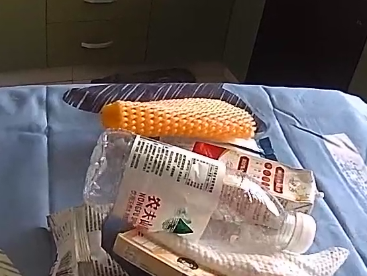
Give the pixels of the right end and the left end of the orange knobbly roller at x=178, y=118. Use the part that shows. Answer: x=255, y=121 and x=100, y=116
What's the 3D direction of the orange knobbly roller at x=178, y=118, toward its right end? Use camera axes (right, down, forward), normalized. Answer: [0.90, 0.01, 0.43]
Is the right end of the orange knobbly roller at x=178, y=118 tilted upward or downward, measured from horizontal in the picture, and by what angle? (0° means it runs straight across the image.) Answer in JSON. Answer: {"direction": "down", "degrees": 2}
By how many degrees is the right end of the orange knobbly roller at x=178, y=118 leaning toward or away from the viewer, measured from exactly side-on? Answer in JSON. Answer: {"direction": "away", "degrees": 26}
